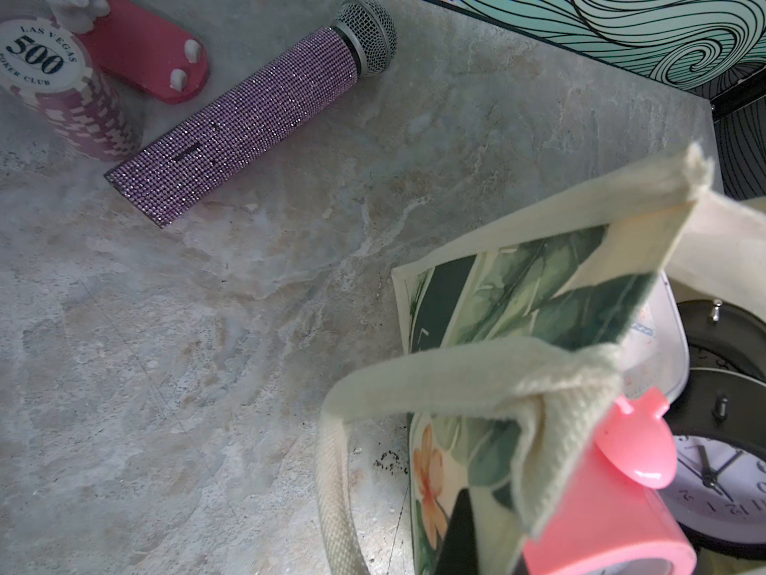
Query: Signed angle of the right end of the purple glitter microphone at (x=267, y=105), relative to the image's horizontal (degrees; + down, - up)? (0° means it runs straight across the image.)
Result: -37
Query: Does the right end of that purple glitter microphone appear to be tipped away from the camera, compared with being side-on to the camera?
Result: Yes.
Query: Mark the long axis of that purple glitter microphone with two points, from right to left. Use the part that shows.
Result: (x=387, y=13) and (x=135, y=206)
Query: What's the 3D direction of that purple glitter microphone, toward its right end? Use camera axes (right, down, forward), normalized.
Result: [0.65, -0.73, 0.22]
